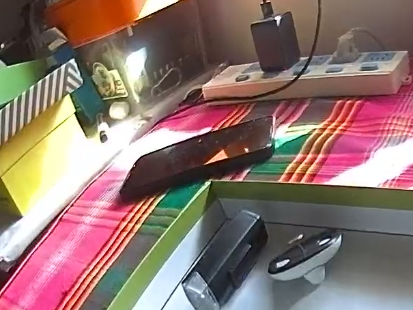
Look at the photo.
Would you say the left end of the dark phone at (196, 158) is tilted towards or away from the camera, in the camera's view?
away

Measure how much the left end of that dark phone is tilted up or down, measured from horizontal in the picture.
19° down

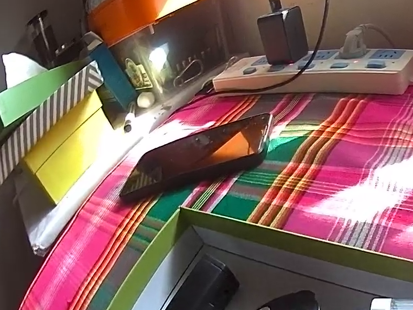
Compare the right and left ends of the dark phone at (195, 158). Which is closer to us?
right

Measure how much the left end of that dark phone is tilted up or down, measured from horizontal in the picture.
19° down

